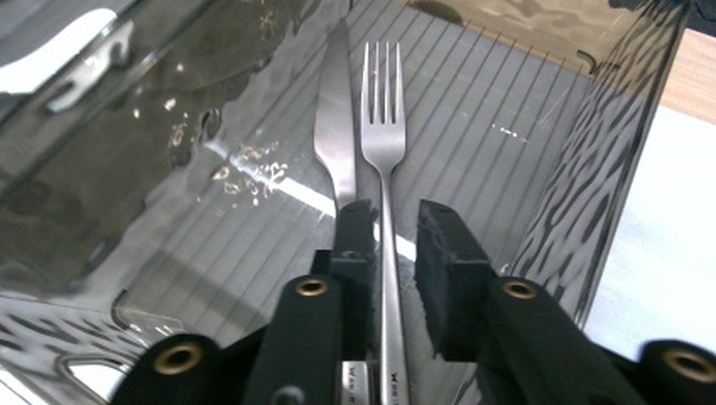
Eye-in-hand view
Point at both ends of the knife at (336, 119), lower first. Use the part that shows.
(341, 208) and (331, 21)

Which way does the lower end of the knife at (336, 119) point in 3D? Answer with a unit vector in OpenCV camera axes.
[0.06, 0.92, -0.38]

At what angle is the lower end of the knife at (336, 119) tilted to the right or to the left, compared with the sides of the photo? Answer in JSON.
{"direction": "right", "degrees": 3}

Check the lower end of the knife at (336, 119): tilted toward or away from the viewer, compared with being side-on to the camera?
toward

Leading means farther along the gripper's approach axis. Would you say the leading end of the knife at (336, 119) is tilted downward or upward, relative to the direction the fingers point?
up

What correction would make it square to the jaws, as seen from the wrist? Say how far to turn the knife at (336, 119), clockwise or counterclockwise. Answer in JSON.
{"turn": "CW", "degrees": 5}

